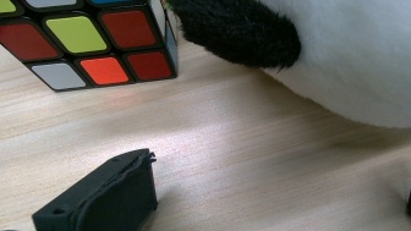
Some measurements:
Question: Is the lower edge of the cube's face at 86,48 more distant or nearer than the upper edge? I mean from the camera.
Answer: more distant

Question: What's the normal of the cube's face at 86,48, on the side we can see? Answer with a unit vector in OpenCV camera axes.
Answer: (0.04, 0.84, -0.54)

